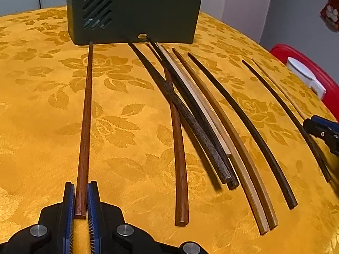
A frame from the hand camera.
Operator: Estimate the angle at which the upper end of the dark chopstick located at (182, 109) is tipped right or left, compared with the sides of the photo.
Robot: 36° left
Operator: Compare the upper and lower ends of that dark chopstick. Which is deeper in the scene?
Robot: Upper
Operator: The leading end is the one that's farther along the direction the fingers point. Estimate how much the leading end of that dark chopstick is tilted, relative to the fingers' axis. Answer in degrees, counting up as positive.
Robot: 29
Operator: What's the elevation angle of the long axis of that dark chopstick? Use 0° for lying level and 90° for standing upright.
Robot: 3°
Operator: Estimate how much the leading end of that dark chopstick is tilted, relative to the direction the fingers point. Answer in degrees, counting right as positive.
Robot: -7
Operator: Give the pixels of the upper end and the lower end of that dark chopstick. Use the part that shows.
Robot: (127, 43) and (228, 182)
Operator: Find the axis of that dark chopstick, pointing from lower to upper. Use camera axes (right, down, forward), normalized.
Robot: [-0.40, -0.66, 0.63]
